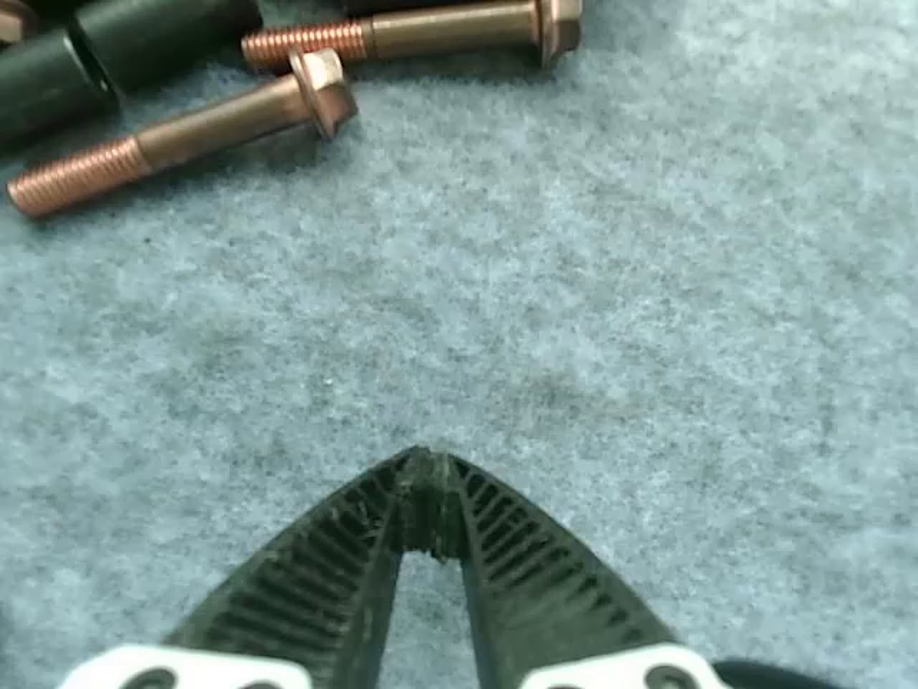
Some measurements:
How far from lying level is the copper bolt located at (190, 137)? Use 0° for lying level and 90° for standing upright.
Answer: 5 degrees.
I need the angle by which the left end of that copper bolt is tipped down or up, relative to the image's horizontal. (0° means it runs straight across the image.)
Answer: Down by 20 degrees.
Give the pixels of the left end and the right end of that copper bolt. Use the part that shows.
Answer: (13, 204) and (347, 79)
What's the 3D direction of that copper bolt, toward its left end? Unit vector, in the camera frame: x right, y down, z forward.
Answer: (-0.94, 0.35, 0.02)
